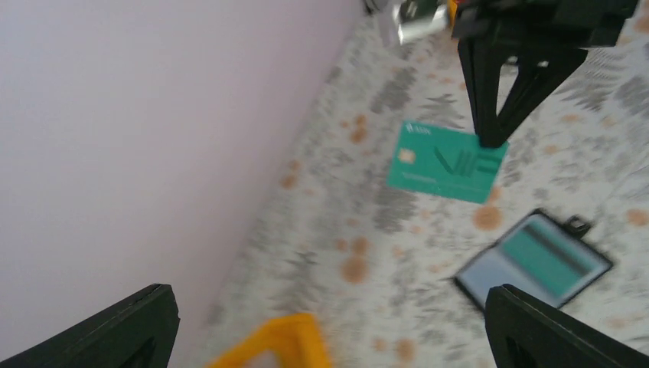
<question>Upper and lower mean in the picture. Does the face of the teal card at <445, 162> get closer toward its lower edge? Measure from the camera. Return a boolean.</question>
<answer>False</answer>
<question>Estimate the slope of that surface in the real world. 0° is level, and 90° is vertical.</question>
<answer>59 degrees.</answer>
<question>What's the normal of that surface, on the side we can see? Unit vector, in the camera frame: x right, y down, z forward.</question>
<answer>[0.02, 0.35, -0.94]</answer>
